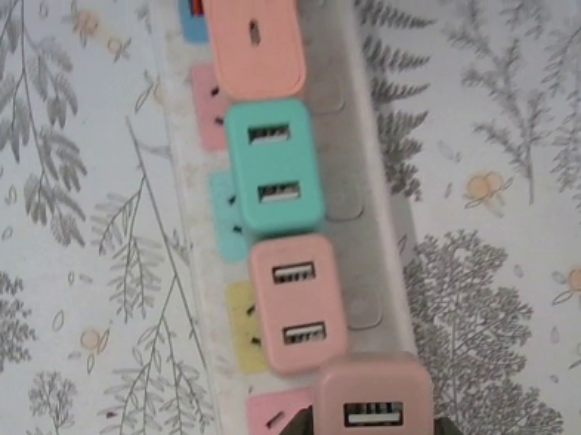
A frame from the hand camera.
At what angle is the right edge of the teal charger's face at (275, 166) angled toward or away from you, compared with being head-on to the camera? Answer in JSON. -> {"direction": "toward", "degrees": 3}
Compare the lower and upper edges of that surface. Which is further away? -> upper
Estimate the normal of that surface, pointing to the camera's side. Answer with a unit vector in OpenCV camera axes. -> [-0.03, -0.29, -0.96]
